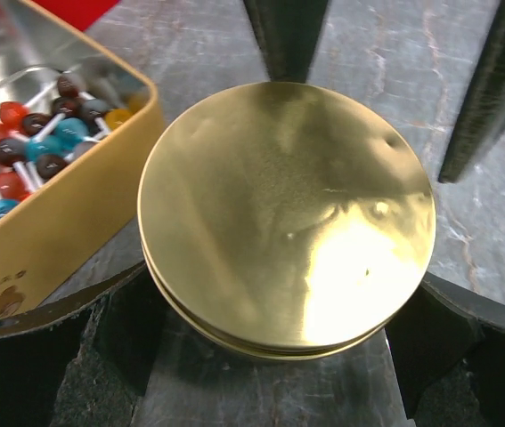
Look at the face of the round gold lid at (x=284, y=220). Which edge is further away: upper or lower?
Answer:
upper
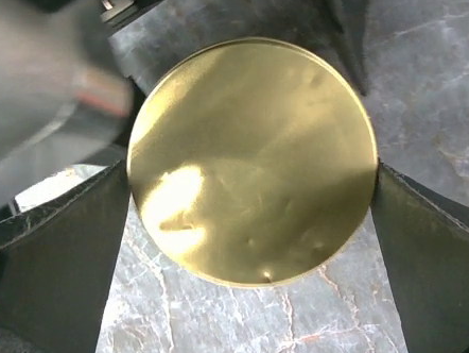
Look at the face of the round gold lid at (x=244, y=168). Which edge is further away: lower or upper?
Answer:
lower
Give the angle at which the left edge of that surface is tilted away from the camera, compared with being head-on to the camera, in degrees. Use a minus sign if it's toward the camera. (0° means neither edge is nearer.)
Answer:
4
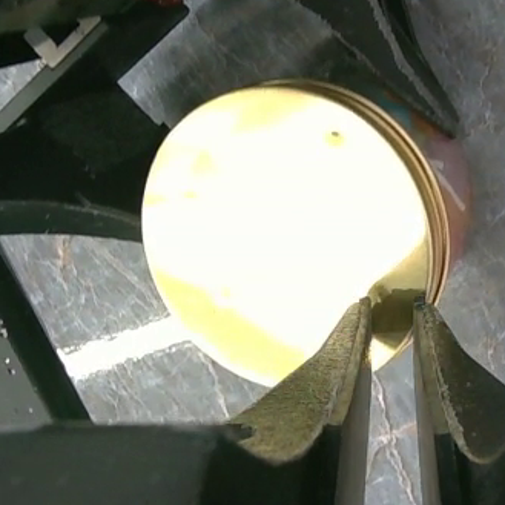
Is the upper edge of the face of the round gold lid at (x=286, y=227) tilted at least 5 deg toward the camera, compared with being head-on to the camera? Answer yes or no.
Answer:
yes
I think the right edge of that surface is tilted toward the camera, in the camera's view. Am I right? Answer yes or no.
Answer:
yes
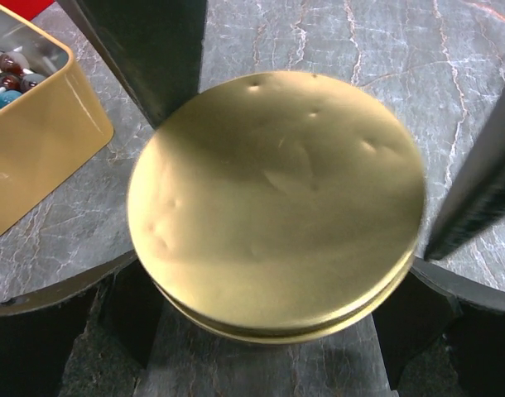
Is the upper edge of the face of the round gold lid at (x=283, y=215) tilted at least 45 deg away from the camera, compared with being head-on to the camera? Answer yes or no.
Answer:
no
